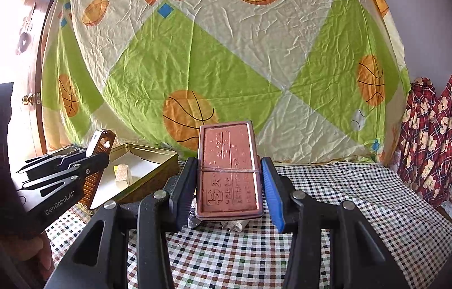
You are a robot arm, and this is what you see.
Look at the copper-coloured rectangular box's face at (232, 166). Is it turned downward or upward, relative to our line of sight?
Upward
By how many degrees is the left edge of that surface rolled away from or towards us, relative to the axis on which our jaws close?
Away from us by 7 degrees
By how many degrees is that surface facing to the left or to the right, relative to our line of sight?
To the left by 7 degrees
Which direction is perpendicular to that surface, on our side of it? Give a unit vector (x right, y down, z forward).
(-0.13, -0.51, -0.85)
